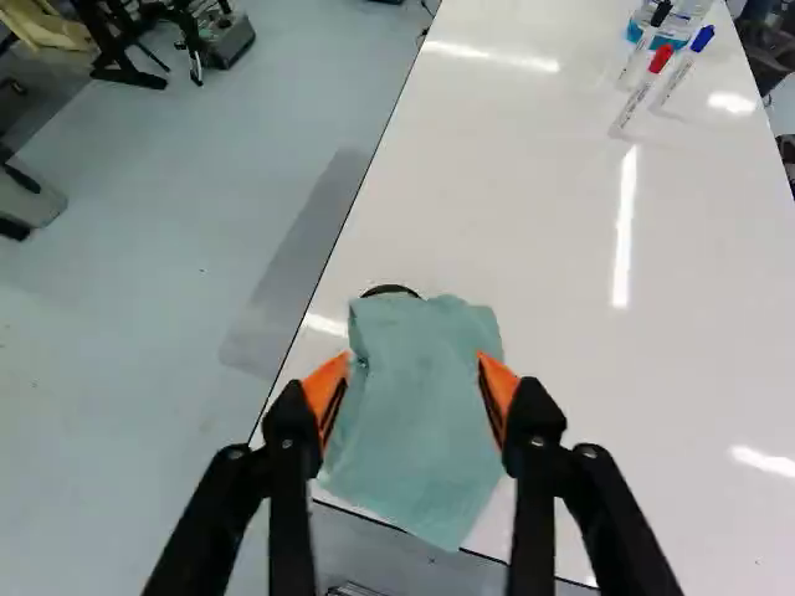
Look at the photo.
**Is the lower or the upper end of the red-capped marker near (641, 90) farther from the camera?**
The lower end

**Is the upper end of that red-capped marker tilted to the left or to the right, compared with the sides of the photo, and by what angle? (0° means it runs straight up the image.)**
To the right by 32 degrees

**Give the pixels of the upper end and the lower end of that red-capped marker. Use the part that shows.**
(669, 44) and (615, 131)

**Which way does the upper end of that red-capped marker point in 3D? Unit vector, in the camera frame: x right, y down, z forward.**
x=-0.02, y=-0.46, z=-0.89

